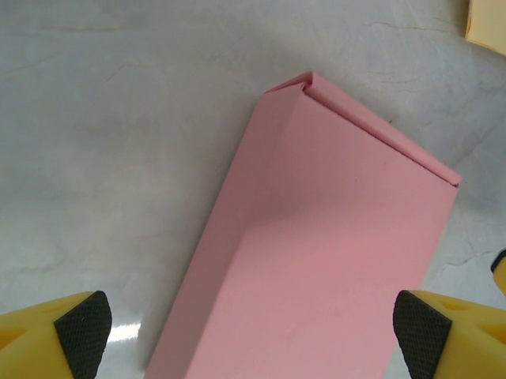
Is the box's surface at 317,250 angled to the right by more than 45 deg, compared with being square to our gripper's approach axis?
No

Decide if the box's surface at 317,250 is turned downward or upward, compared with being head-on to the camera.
Downward

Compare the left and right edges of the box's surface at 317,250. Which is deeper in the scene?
The right edge

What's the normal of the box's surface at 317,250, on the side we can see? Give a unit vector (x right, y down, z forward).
(0.40, 0.16, -0.90)

